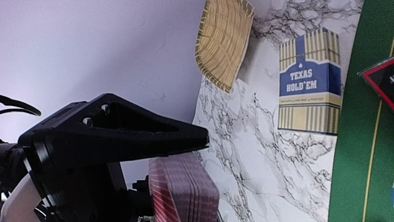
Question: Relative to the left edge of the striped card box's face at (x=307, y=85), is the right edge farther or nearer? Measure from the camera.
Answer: nearer

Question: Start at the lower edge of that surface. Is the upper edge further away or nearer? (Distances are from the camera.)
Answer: further away

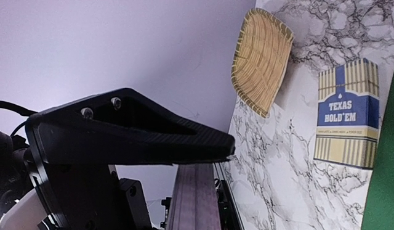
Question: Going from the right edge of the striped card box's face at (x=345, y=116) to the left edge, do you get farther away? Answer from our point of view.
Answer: yes

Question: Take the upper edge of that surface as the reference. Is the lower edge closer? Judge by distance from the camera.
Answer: yes

